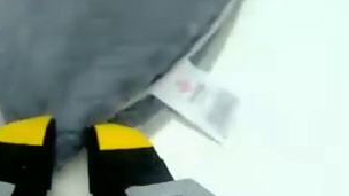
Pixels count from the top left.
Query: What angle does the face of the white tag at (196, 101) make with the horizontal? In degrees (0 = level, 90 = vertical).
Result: 3°.
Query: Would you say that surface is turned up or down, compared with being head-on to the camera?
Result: Up.
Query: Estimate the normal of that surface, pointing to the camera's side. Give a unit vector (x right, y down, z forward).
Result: (0.06, -0.48, -0.88)
